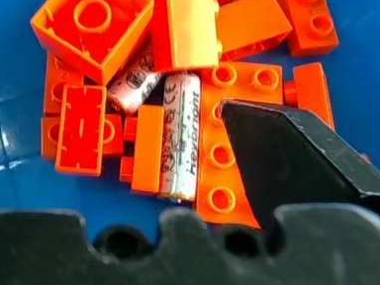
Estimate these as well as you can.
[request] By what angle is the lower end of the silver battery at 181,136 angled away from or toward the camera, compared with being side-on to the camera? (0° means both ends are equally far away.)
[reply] 16 deg toward
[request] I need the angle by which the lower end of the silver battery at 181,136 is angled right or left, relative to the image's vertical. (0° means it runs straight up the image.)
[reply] 5 deg left
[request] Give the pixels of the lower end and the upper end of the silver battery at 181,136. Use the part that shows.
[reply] 176,200 and 186,72
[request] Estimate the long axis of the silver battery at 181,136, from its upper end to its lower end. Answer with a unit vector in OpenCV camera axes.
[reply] [-0.08, 0.96, -0.25]
